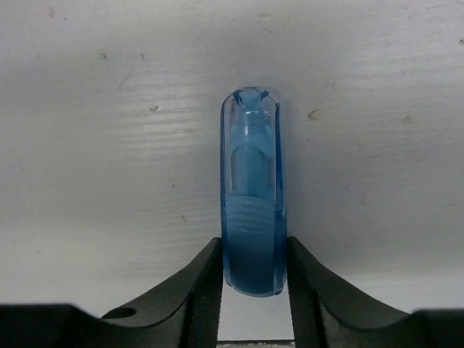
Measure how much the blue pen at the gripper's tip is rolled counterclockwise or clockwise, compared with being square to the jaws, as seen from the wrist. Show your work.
Ends: upper (250, 88); lower (256, 296)
Axis, lower to upper (right, down, forward): [-0.04, -0.96, -0.27]
Fingers: [0.05, -0.72, 0.69]
Result: 1° counterclockwise
